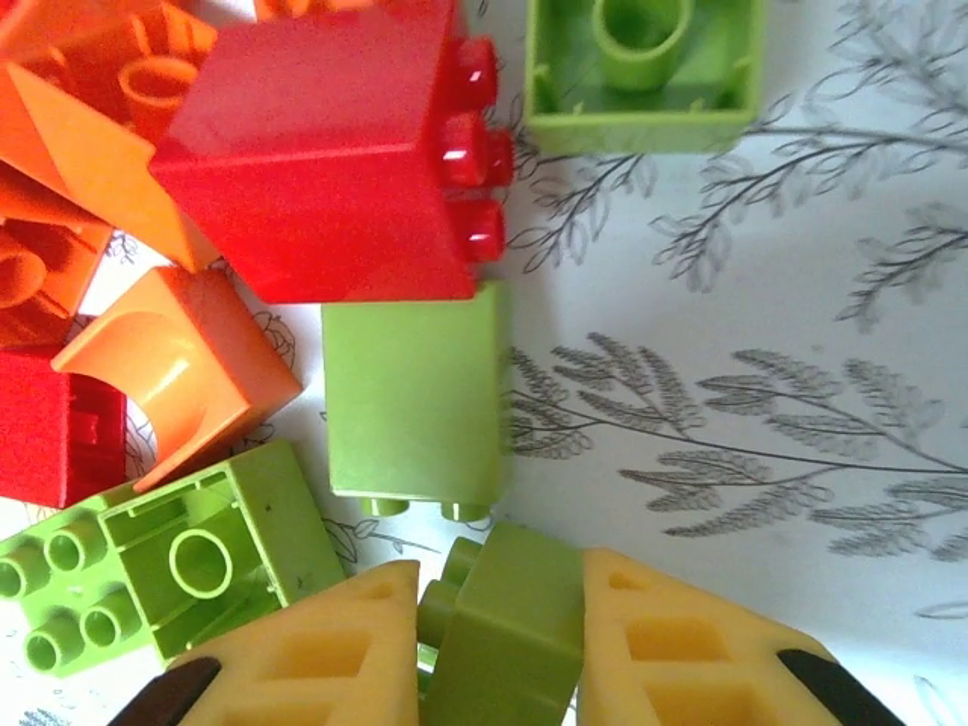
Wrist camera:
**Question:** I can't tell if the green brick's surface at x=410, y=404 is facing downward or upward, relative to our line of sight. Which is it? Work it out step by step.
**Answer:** Normal (right, down, forward): x=-0.23, y=0.12, z=-0.97
Result: down

